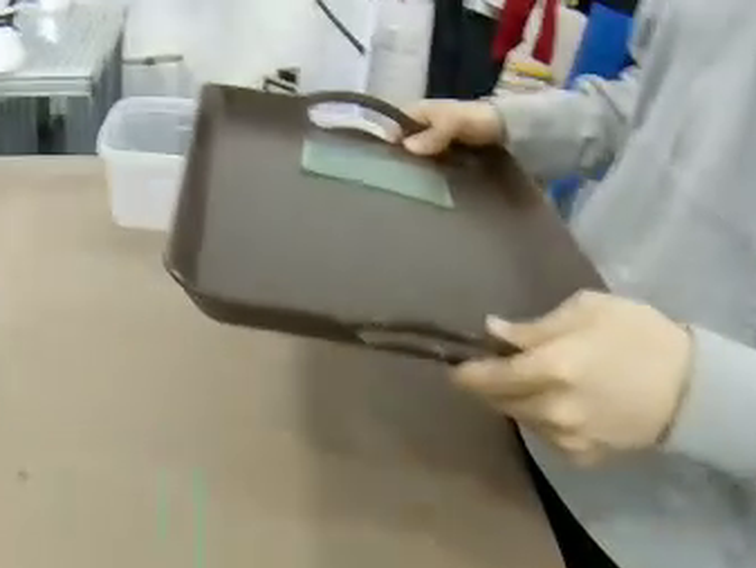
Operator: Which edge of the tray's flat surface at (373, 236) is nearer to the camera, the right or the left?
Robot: left
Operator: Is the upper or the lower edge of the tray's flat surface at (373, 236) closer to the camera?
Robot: lower
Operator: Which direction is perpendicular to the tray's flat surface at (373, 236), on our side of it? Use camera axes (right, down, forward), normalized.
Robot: (0.30, -0.82, -0.49)
